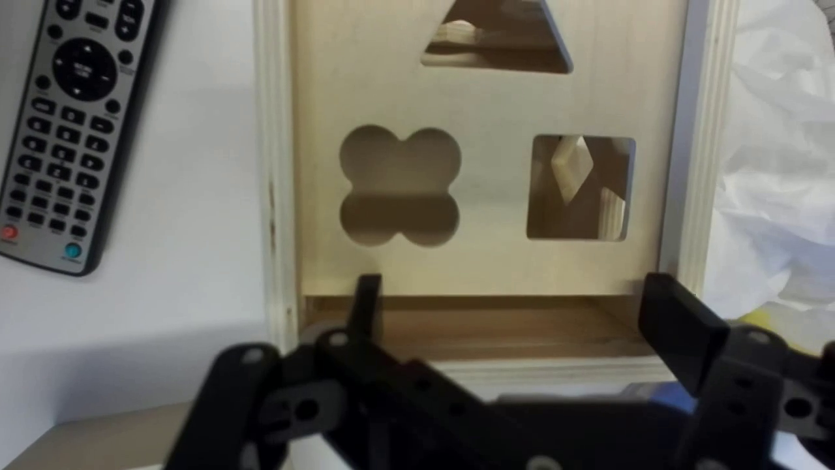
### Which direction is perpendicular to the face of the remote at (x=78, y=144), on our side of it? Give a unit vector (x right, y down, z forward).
[0.09, 0.17, -0.98]

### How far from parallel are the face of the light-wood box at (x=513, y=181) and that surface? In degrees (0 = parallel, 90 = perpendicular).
1 degree

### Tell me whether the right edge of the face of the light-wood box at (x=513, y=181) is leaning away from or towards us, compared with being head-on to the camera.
away

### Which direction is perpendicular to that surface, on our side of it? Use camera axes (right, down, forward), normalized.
[0.10, 0.18, -0.98]

